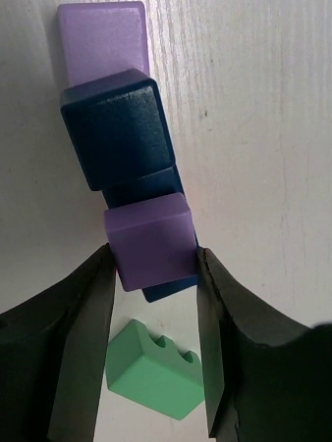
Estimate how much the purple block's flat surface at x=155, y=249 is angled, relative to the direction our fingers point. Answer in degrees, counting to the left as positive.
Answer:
-11
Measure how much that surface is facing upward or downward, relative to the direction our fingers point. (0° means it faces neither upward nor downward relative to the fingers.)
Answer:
up by 19 degrees
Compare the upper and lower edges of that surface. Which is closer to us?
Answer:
upper
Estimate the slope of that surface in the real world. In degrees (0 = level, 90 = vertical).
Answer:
7 degrees
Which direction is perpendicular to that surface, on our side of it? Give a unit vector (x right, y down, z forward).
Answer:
(0.16, 0.53, -0.83)
